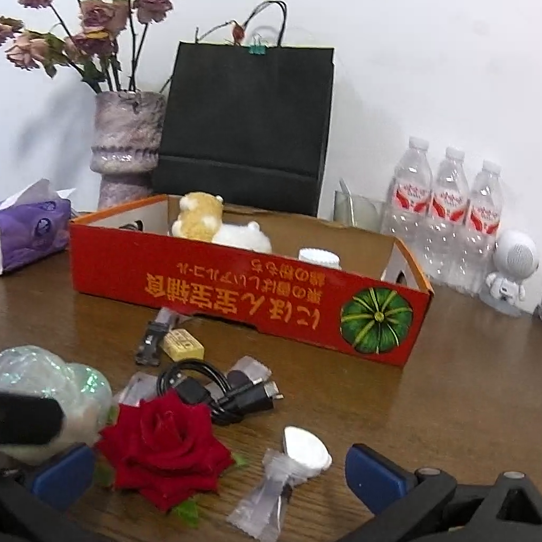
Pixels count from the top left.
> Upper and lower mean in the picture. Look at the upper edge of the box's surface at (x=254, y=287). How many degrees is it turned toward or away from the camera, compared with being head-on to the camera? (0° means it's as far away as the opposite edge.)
Toward the camera by 21 degrees.
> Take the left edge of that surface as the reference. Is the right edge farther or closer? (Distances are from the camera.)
Closer.
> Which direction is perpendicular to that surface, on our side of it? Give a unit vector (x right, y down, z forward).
[-0.19, 0.31, -0.93]
